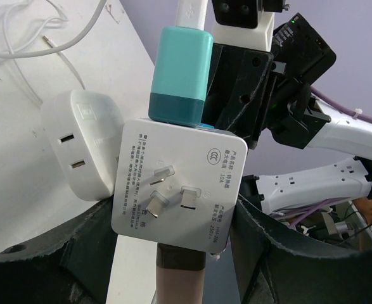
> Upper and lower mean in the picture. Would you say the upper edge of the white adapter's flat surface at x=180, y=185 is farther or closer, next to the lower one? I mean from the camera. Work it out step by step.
Normal (right, down, forward): x=-0.06, y=0.09, z=-0.99
Result: closer
